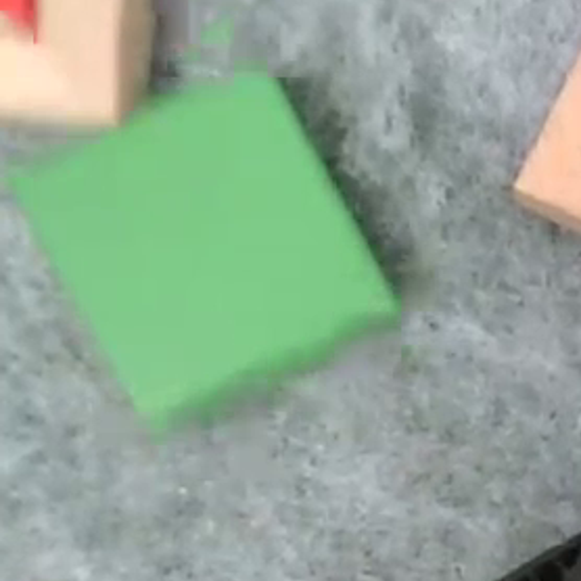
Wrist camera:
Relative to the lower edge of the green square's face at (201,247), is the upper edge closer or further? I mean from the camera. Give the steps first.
Normal (right, down, forward): [-0.18, -0.12, -0.98]
Result: further

